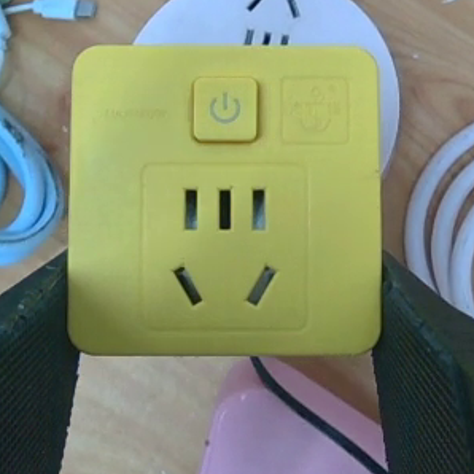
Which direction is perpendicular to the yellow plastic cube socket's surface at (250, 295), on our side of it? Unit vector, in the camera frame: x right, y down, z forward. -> x=-0.03, y=0.05, z=-1.00
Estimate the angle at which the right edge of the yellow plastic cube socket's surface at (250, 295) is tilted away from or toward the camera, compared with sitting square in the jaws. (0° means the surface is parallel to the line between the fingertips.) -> 0 deg
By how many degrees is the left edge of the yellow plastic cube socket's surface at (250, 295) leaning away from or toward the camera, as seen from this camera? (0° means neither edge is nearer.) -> 1 deg away from the camera
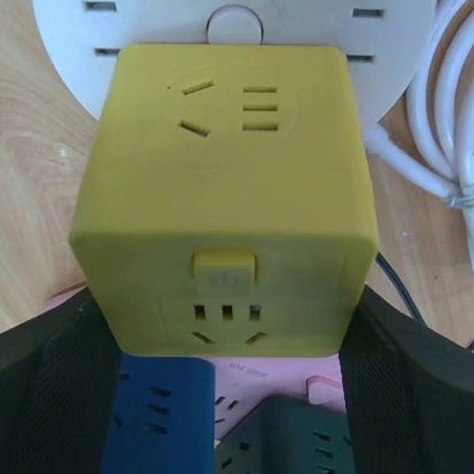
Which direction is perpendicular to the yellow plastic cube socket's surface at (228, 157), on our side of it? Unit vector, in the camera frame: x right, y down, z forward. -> x=-0.01, y=-0.55, z=-0.84
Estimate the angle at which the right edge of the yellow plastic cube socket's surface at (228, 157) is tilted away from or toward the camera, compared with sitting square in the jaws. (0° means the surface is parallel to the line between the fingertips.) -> 1 deg away from the camera
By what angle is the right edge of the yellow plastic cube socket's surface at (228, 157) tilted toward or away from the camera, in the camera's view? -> 2 deg toward the camera
